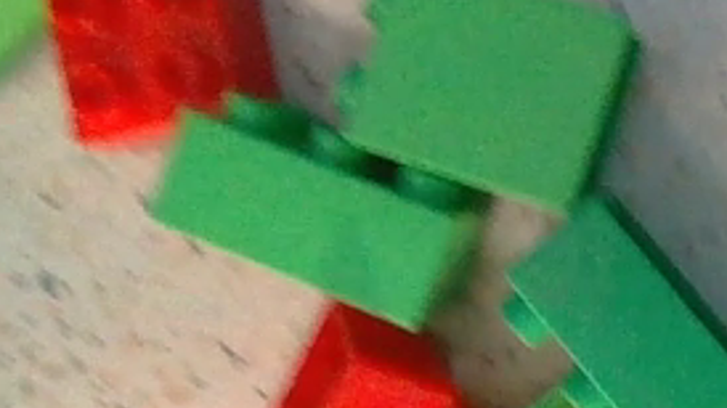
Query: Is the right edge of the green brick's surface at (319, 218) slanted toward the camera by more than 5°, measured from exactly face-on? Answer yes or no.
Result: Yes
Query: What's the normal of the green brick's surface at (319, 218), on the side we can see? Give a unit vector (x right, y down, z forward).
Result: (-0.33, 0.03, -0.94)
